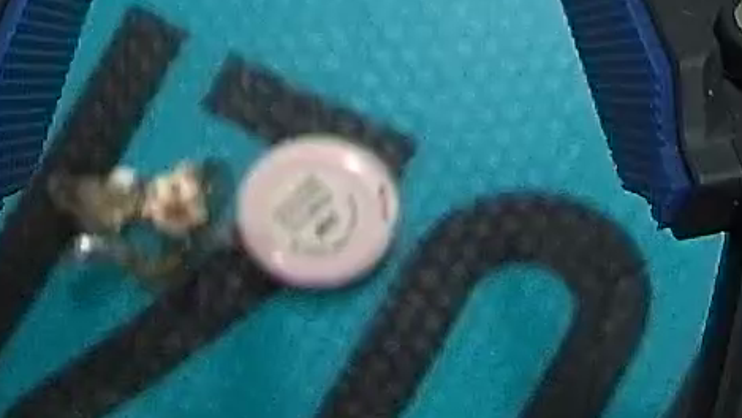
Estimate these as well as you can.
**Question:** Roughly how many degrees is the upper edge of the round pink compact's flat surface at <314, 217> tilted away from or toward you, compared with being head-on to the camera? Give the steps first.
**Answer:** Normal (right, down, forward): x=-0.11, y=0.03, z=-0.99
Result: Toward by 2°.

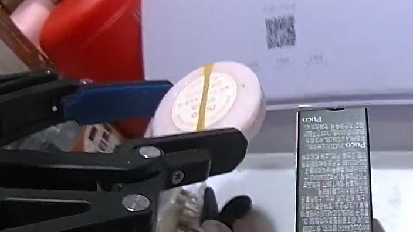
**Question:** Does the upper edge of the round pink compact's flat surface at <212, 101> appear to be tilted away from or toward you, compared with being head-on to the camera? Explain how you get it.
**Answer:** Normal (right, down, forward): x=-0.46, y=-0.53, z=-0.71
Result: Away.

